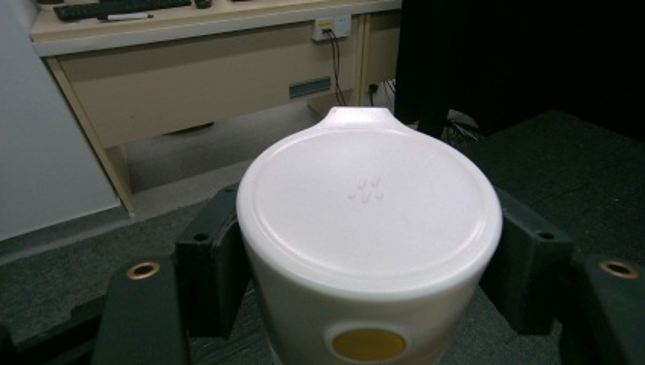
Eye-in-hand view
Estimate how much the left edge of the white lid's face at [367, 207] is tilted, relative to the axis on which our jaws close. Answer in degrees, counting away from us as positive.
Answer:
-2
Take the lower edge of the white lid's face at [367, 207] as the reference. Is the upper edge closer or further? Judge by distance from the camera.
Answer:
Further.
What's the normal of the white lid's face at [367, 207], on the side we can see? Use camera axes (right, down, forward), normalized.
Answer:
[0.03, -0.71, -0.70]
